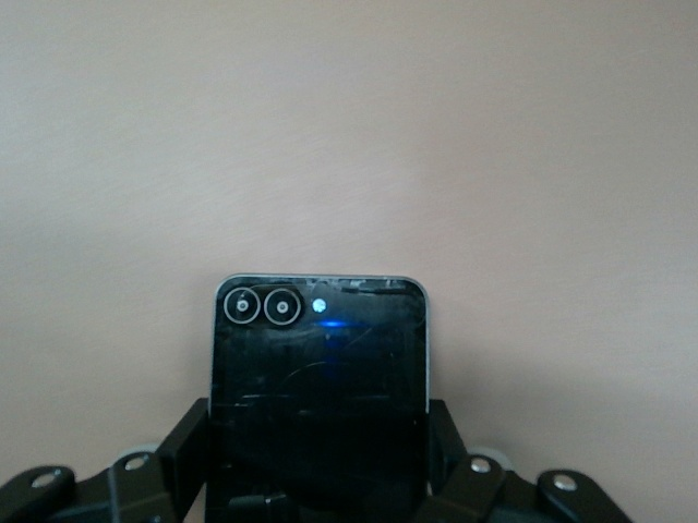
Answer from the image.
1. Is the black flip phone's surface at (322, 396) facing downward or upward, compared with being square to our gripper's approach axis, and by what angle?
13° up
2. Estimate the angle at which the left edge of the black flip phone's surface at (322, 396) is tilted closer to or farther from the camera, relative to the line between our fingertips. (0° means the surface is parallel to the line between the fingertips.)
2° closer
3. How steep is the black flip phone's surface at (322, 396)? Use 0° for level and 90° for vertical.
4°
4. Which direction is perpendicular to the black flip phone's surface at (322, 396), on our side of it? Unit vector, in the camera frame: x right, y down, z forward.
(0.04, -0.11, -0.99)
